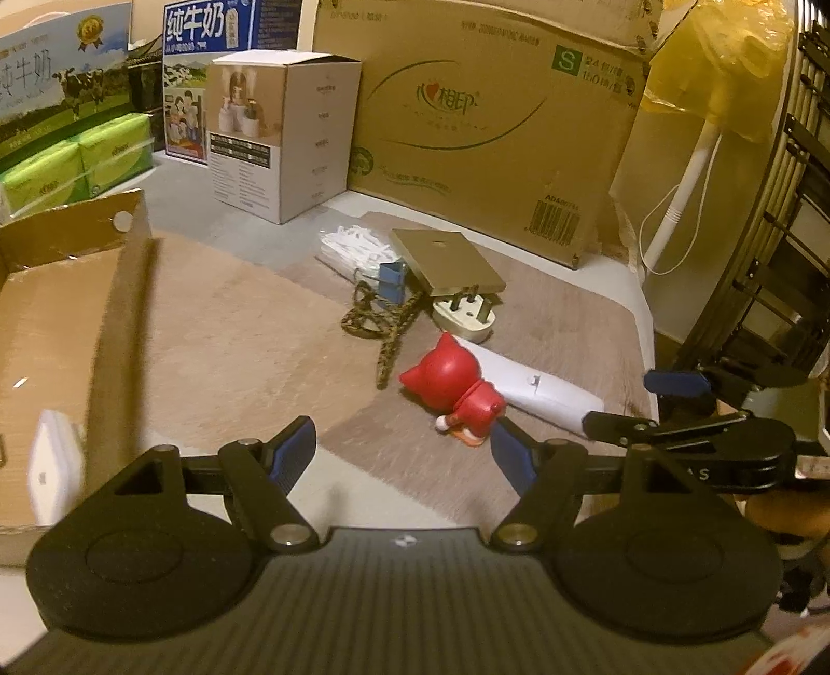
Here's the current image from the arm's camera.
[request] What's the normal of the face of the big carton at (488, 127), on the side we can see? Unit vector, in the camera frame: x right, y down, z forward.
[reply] [-0.37, 0.60, -0.71]
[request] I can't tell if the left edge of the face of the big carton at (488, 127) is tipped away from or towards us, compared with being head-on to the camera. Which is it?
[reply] away from us
